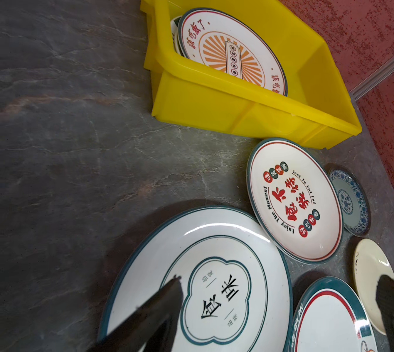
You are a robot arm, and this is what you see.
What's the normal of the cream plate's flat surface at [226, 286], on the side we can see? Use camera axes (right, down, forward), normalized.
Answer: x=0.32, y=-0.40, z=-0.86
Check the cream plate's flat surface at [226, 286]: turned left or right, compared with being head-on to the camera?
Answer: Right.
